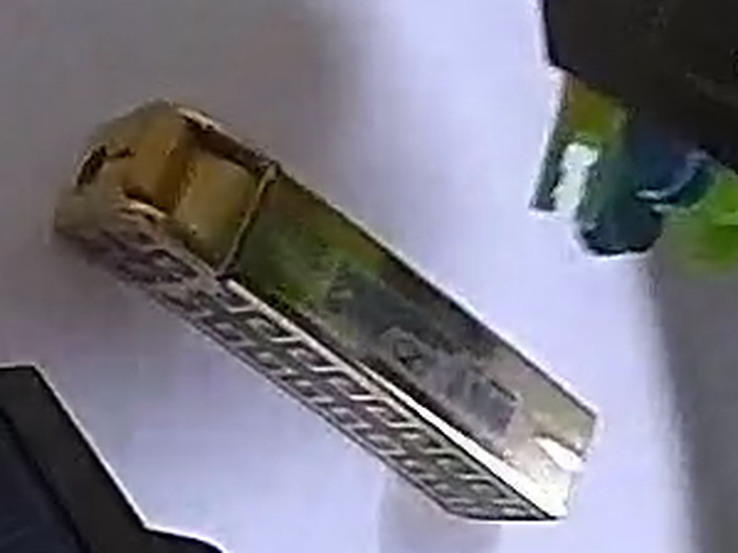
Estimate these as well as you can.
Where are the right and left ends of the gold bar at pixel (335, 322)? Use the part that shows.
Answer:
(572, 503) and (90, 143)
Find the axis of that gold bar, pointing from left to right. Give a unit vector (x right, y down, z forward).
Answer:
x=0.72, y=0.52, z=0.46
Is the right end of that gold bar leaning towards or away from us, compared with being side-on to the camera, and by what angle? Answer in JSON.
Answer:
{"direction": "away", "degrees": 28}
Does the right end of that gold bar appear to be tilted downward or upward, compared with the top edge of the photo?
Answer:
Down
